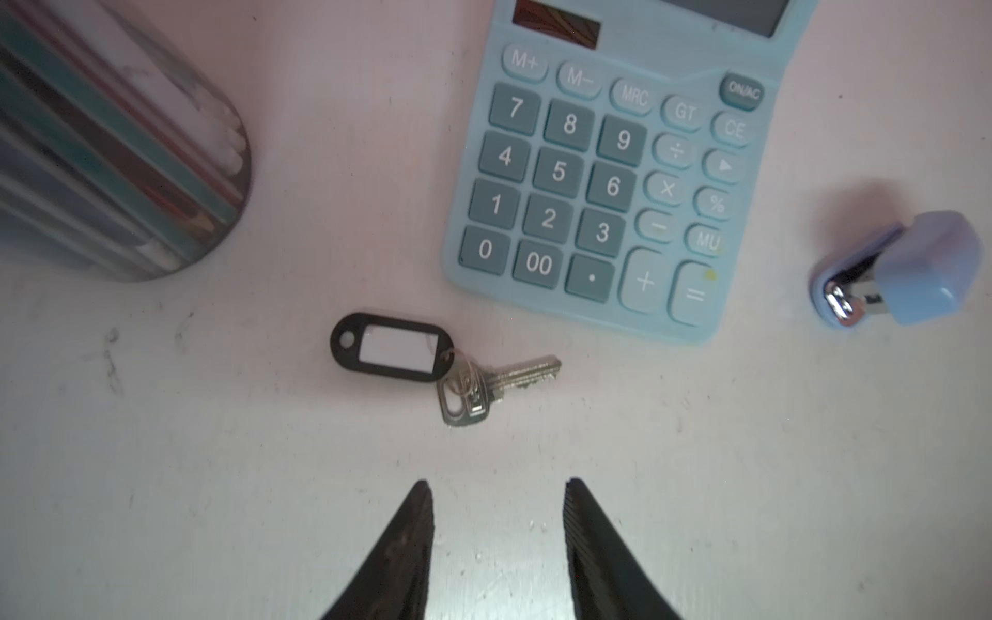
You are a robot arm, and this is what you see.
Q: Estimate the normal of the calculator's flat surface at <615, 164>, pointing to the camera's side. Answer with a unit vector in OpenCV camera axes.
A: x=0.05, y=0.08, z=-1.00
